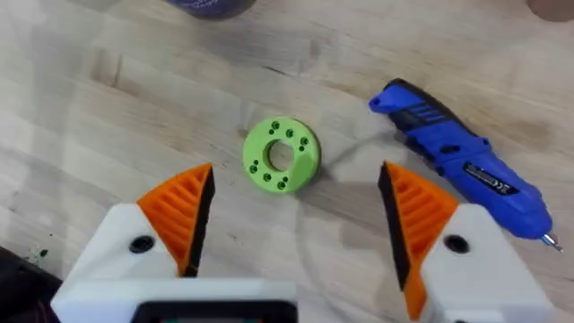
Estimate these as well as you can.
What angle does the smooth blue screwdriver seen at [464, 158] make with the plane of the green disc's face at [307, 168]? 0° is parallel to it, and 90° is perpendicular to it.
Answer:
4°
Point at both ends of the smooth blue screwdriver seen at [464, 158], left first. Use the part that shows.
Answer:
[385, 85] and [564, 249]
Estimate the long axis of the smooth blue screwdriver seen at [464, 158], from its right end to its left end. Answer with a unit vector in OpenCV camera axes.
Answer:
[-0.66, -0.72, 0.22]
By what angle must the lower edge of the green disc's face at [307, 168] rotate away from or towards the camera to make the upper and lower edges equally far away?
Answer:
Turn it towards the camera by 3°
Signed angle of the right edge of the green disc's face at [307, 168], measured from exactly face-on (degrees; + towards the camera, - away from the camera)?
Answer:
10
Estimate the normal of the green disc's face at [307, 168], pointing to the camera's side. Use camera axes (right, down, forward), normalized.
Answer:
[-0.24, 0.03, -0.97]
